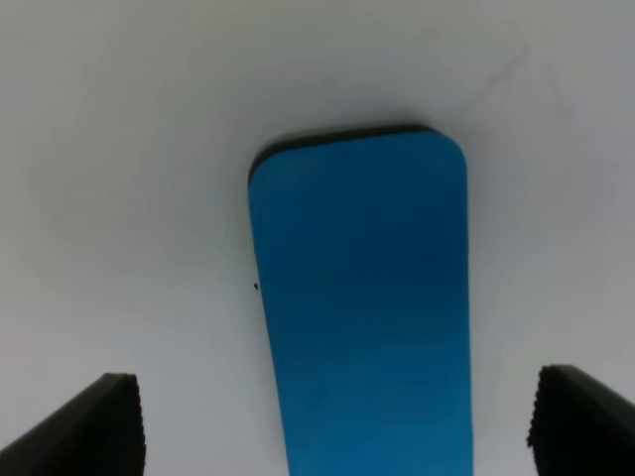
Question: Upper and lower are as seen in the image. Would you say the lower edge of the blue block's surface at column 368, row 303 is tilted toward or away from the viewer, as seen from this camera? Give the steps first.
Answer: Normal (right, down, forward): x=0.10, y=0.36, z=-0.93
Result: away from the viewer

